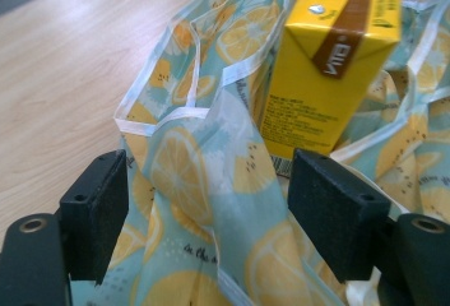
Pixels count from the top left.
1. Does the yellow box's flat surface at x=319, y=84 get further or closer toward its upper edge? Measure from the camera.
closer
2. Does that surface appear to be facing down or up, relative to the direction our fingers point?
down
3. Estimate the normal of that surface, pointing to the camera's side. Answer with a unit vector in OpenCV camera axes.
(-0.26, 0.76, -0.60)
